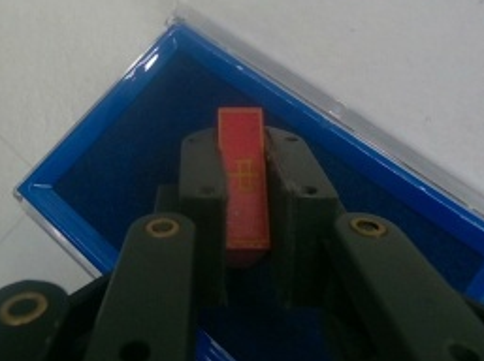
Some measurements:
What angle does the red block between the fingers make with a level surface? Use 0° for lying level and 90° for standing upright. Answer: 5°
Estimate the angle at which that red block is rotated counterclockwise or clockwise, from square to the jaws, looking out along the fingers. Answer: 1° CCW
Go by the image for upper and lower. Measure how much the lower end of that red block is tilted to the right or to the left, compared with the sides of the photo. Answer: 3° right
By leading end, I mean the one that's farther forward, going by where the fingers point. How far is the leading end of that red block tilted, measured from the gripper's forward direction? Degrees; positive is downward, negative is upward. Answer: -47
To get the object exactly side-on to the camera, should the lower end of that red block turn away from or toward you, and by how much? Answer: Turn it 19° away from me
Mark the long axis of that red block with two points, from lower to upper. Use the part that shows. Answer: (x=250, y=266) and (x=242, y=106)
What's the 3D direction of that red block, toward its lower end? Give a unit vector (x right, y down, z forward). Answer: x=0.04, y=0.94, z=-0.33
